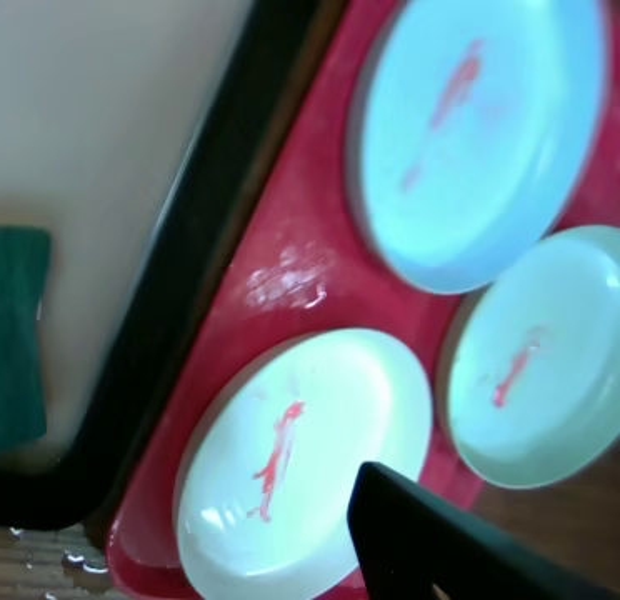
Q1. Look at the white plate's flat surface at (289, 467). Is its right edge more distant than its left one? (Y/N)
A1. Y

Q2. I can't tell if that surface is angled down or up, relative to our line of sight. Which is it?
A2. down

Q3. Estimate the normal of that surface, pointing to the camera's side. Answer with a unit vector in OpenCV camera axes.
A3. [0.67, 0.27, -0.69]

